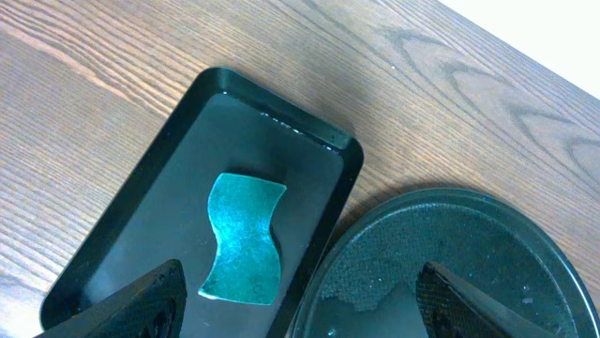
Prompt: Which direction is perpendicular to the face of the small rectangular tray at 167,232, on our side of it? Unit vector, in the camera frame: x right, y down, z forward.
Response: (0.19, -0.22, -0.96)

